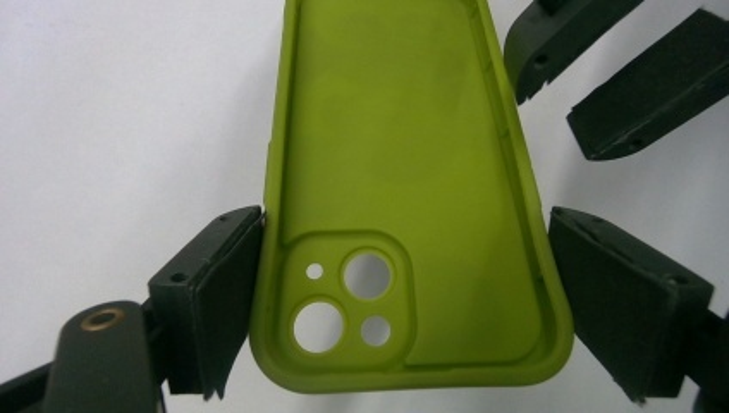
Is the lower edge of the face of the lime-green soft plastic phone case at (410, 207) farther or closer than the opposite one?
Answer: Closer.
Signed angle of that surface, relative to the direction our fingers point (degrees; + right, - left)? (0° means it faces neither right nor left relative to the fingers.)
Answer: 1
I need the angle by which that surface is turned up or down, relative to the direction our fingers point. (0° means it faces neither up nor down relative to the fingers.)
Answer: 43 degrees up.
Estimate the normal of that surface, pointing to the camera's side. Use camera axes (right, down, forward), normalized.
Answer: (0.01, -0.41, -0.91)
